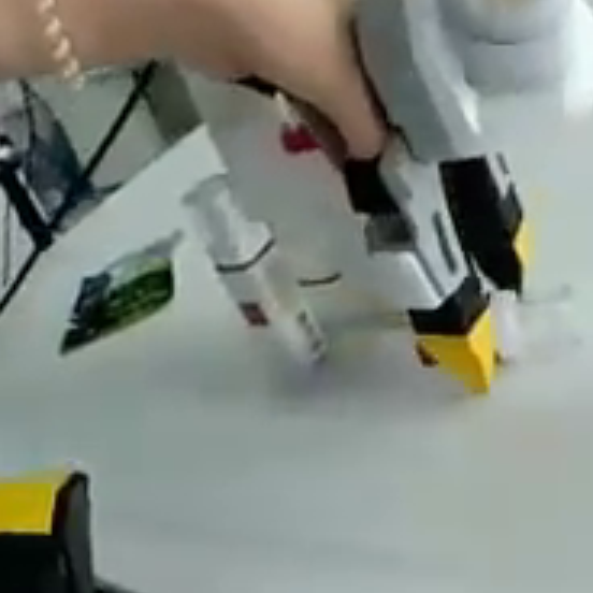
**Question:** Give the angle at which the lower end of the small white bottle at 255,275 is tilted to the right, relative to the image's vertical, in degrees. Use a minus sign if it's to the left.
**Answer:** 33

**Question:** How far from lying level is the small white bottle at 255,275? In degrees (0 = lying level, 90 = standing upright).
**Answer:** 84 degrees

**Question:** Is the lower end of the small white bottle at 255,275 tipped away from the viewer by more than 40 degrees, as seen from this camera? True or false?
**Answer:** false

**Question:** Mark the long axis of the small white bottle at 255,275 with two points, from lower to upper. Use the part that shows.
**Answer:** 314,363 and 198,185

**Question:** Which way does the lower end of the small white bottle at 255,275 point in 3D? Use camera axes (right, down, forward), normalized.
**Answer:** x=0.50, y=0.78, z=0.38

